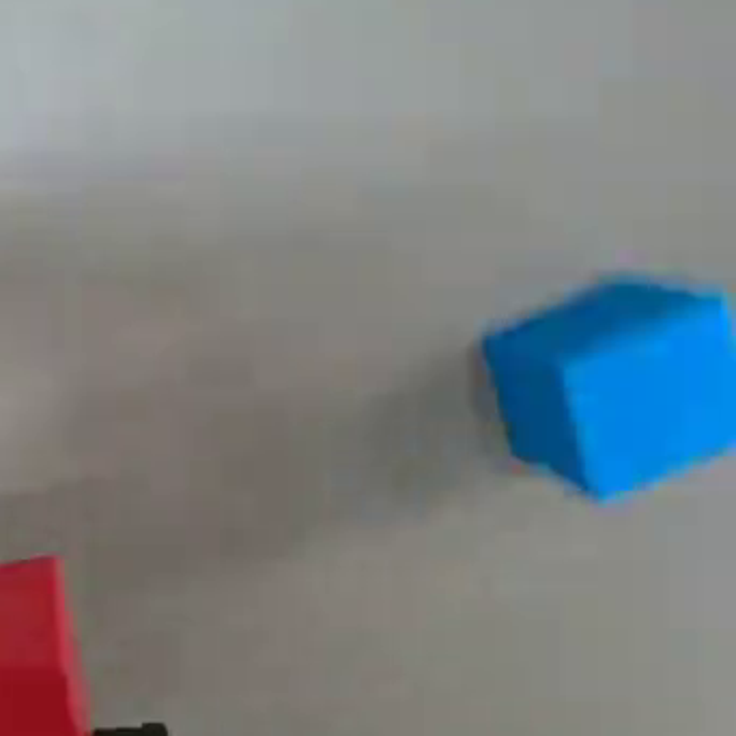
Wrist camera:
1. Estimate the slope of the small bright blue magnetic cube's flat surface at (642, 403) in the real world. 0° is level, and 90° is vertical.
2°
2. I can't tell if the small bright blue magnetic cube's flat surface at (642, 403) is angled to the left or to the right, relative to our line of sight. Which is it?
Right
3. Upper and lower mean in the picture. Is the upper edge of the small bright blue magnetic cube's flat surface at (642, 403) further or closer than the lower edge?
Closer
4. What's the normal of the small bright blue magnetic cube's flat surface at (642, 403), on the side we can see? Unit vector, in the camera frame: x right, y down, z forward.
[0.34, 0.24, -0.91]
